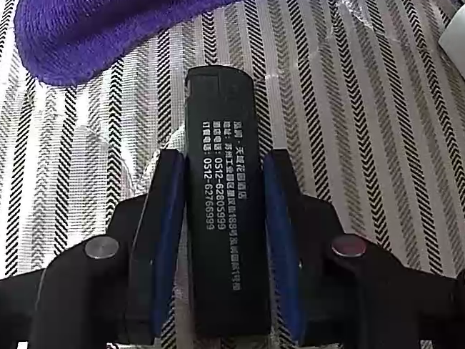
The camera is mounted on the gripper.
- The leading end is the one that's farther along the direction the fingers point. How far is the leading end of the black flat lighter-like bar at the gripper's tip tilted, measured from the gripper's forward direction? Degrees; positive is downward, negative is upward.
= -43
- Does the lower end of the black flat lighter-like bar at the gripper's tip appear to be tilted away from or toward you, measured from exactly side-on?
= Toward me
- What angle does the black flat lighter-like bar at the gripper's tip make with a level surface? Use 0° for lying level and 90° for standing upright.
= 2°
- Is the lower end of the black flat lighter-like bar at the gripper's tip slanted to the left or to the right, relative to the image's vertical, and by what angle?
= 4° to the right
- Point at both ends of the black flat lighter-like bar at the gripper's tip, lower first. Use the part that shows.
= 234,339 and 217,65
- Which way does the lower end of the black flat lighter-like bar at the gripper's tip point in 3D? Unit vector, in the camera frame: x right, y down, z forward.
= x=0.07, y=0.96, z=-0.26
